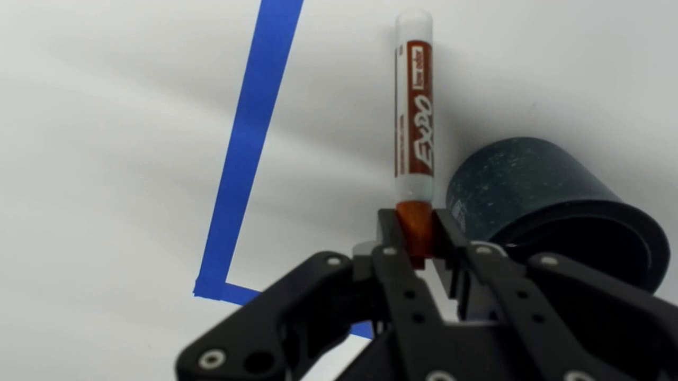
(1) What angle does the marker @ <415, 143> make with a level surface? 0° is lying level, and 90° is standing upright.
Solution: 45°.
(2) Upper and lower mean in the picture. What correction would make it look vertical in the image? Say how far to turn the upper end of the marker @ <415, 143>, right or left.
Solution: Turn it 1° right.
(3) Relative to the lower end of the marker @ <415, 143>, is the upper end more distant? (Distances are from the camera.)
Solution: Yes.
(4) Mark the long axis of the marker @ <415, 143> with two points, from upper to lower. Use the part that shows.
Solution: <413, 9> and <416, 267>
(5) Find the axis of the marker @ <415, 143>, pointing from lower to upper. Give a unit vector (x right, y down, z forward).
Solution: x=0.04, y=-0.97, z=0.25
